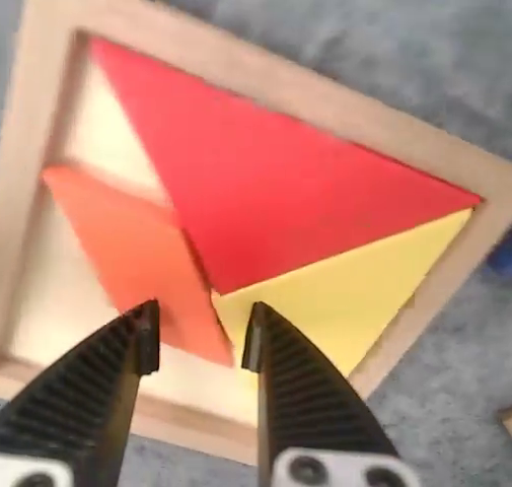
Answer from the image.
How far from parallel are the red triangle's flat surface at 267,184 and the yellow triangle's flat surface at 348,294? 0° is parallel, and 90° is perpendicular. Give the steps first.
Normal (right, down, forward): (0.08, 0.49, -0.87)
Other normal: (0.09, 0.51, -0.86)
Result: 1 deg
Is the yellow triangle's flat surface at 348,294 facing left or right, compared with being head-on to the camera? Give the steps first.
Normal (right, down, forward): (0.09, 0.51, -0.86)
Result: right
